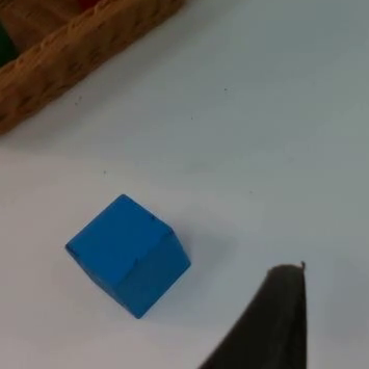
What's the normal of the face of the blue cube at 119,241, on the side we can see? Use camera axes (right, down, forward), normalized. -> [-0.25, -0.60, -0.76]
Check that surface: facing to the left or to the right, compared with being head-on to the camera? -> To the left
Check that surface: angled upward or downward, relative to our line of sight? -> Upward
